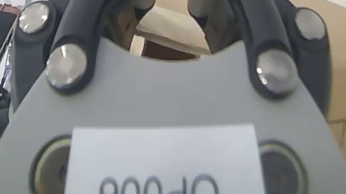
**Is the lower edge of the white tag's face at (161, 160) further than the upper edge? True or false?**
False

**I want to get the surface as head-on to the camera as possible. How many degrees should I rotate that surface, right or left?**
Turn it 1° right

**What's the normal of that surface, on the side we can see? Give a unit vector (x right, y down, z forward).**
[0.00, -0.29, -0.96]

